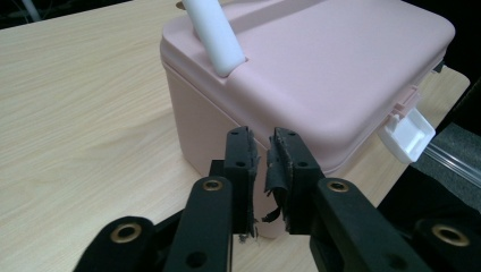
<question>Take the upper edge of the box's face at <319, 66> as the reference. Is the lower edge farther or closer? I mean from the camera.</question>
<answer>Closer.</answer>
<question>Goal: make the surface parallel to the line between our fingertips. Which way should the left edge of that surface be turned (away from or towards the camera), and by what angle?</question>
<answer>Turn it 5° away from the camera.</answer>
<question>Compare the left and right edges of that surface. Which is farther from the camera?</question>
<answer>Right.</answer>
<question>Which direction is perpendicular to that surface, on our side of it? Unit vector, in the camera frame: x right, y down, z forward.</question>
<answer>[0.10, -0.59, -0.80]</answer>
